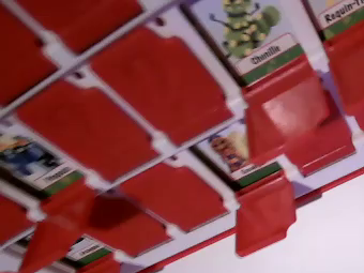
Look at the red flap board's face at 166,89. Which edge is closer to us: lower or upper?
Upper
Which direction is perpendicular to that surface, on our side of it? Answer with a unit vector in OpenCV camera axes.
(-0.06, 0.57, -0.82)
